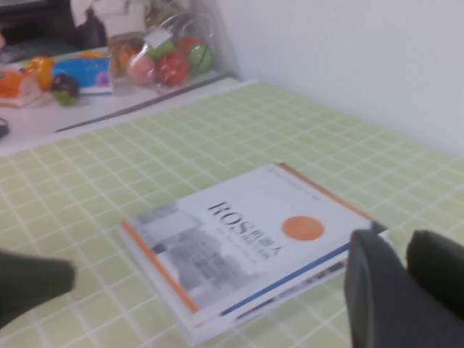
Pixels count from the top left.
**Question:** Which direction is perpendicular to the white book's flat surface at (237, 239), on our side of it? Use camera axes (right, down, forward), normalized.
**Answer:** x=0.00, y=-0.86, z=-0.51

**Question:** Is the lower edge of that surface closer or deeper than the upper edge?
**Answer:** Closer

